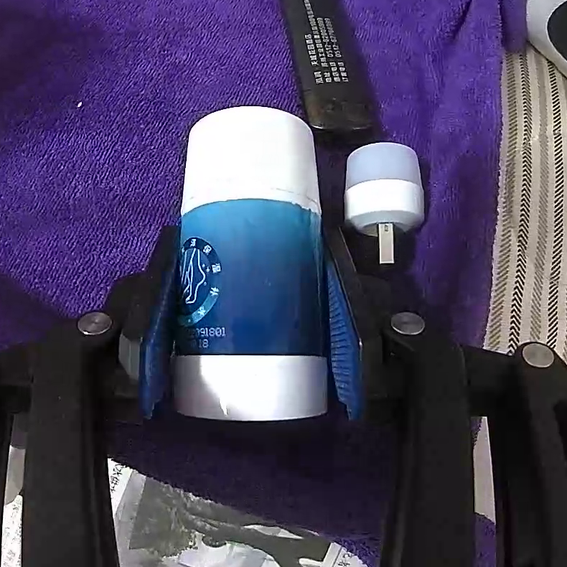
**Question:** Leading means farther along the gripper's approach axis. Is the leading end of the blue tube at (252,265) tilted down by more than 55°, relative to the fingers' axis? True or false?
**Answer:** false

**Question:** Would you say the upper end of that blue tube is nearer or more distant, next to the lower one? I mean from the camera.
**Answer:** more distant

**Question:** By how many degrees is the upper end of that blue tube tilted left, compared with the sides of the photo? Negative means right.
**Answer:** 1

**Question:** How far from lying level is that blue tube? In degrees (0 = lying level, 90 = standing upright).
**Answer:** 2°

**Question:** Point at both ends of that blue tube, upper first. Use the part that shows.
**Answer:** (250,106) and (255,422)

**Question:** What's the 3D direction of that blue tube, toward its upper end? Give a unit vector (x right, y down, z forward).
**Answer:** (-0.04, -0.97, 0.24)

